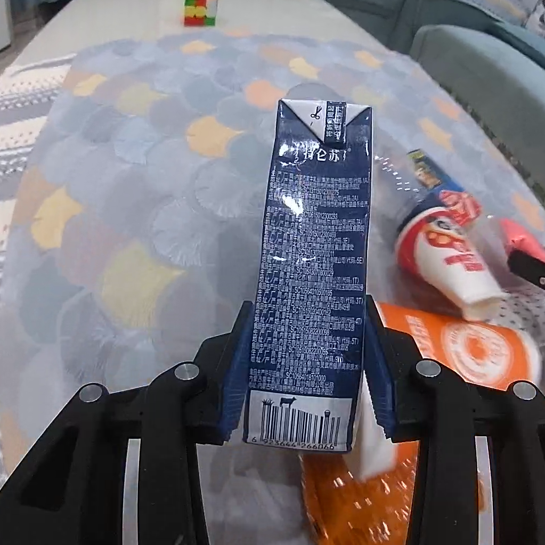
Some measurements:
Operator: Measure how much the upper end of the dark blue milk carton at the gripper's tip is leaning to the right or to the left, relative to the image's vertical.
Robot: right by 5°
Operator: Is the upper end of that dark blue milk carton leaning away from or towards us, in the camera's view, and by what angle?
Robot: away by 6°
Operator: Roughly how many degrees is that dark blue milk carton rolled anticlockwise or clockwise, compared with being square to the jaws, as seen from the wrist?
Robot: clockwise by 5°
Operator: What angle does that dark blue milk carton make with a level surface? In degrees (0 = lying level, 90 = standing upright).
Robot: 26°
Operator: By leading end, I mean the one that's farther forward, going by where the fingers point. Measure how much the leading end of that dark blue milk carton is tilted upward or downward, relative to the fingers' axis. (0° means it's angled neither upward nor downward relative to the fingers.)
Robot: up by 62°
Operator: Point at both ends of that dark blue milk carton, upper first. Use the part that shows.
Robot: (324, 100) and (296, 449)
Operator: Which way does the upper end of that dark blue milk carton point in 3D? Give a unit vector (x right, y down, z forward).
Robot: x=0.10, y=-0.99, z=0.07
